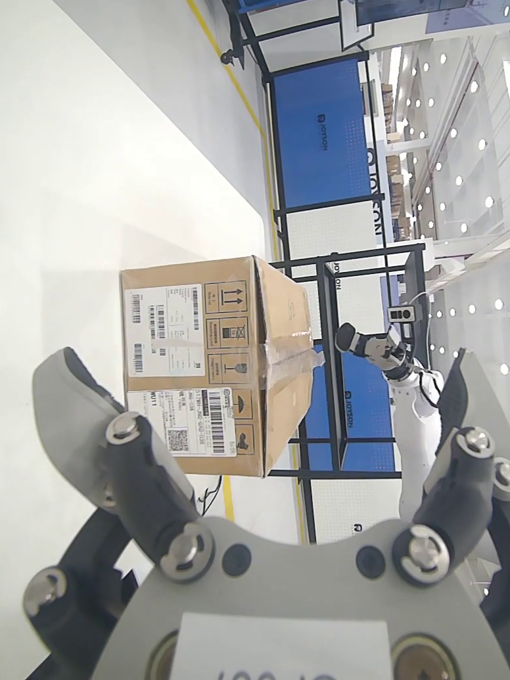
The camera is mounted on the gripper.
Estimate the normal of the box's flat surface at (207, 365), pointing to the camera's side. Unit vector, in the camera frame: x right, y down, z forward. [-0.32, 0.02, -0.95]
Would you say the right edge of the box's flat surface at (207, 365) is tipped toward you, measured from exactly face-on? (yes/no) yes
